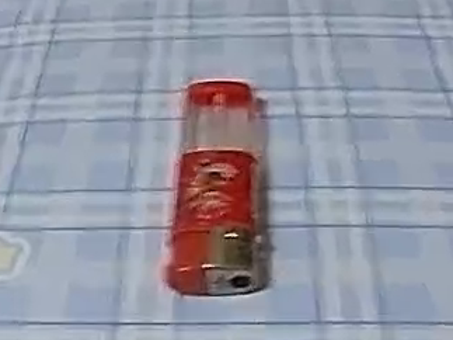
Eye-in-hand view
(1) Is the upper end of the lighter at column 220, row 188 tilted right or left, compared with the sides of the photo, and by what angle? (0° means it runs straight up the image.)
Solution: right by 2°
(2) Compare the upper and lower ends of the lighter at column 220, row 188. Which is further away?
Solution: upper
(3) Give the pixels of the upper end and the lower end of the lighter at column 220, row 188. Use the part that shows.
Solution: column 223, row 80 and column 215, row 296
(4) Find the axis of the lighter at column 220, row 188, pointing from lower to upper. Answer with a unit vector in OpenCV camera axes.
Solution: (0.02, -0.59, 0.81)
